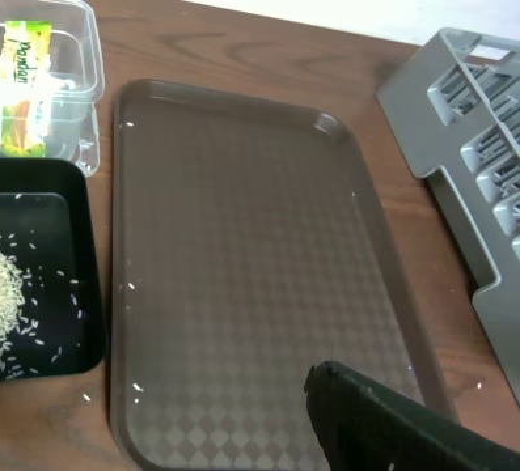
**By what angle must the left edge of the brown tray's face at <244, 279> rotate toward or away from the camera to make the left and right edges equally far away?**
Turn it away from the camera by 30°.

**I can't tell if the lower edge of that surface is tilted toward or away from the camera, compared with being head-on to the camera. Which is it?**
Toward the camera.

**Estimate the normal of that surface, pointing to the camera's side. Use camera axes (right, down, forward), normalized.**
x=0.48, y=-0.48, z=-0.74

